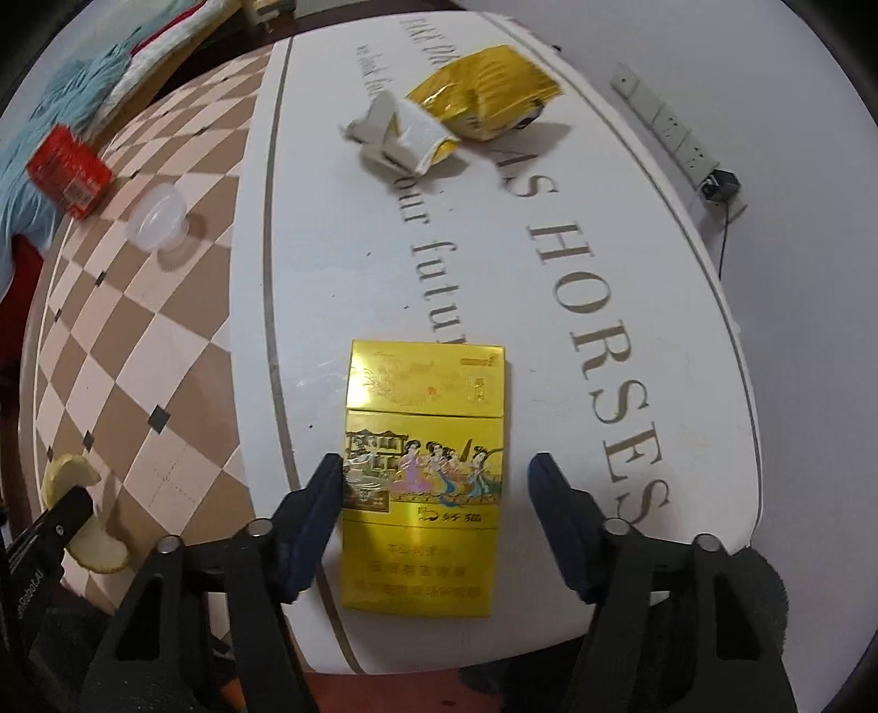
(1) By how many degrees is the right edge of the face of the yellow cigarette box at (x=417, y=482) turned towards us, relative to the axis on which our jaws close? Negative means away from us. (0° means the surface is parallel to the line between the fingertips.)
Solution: 1
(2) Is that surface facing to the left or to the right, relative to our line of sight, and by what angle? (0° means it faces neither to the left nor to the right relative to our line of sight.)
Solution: 4° left
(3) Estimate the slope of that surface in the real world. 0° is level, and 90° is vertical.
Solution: 1°
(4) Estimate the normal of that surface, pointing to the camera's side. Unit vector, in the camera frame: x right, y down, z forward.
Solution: [0.00, -0.28, -0.96]
